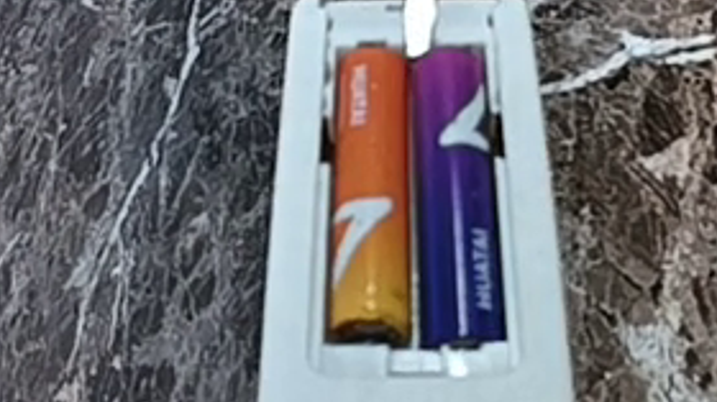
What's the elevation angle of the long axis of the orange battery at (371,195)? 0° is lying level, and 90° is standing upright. 6°
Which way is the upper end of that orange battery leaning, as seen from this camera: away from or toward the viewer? Away
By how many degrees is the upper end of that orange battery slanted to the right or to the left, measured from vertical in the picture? 0°
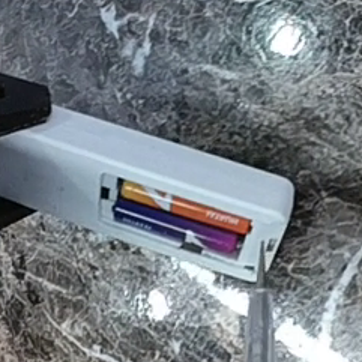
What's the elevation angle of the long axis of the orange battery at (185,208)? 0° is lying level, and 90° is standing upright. 26°
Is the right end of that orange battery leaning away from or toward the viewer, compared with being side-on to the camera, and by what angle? 4° toward
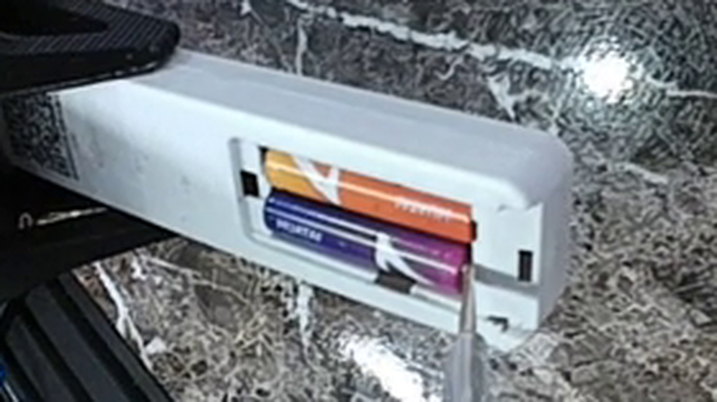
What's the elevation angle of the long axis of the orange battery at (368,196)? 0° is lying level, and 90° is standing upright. 8°
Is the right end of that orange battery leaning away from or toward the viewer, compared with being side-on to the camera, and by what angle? 28° toward
